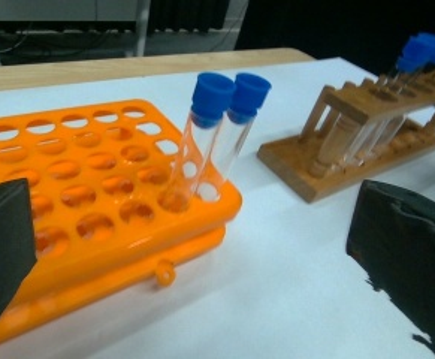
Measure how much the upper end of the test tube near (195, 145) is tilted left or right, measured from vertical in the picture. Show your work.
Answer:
Ends: upper (218, 74); lower (173, 212)
Result: 18 deg right
